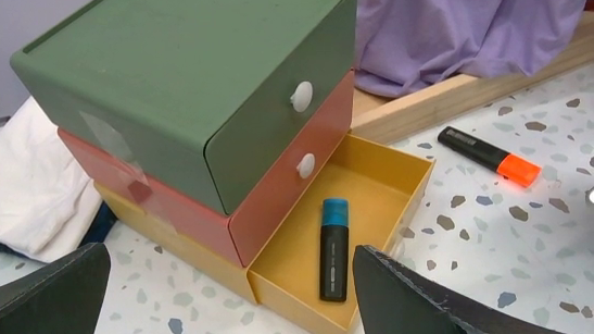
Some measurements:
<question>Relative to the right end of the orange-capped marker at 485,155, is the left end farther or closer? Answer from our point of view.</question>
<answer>farther</answer>
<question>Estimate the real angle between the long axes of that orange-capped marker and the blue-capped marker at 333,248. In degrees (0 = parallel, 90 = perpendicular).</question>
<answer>49°</answer>
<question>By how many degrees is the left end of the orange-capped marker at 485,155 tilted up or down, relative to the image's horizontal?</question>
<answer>up by 27°</answer>
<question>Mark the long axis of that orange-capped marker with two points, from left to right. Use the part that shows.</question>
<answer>440,132 and 535,179</answer>
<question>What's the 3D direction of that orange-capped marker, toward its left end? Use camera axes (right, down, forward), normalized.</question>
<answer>(-0.69, -0.49, 0.53)</answer>
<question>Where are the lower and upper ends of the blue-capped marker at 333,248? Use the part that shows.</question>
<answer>332,301 and 334,197</answer>
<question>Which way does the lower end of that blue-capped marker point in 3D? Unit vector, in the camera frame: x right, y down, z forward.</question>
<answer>(-0.07, 0.80, -0.59)</answer>
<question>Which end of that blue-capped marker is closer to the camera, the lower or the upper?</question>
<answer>lower</answer>
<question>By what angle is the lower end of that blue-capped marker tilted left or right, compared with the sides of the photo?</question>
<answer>left by 2°</answer>
